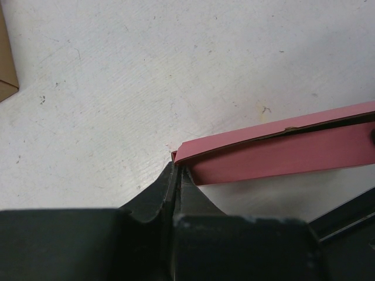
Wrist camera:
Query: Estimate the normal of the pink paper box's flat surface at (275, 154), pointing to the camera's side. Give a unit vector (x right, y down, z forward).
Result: x=-0.18, y=0.03, z=-0.98
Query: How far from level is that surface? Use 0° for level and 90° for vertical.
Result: 11°
